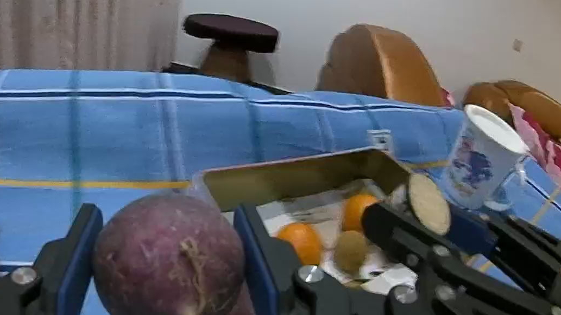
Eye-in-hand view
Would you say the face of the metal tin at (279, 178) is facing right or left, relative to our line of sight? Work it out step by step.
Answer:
Normal (right, down, forward): (0.53, 0.60, -0.60)
Result: right
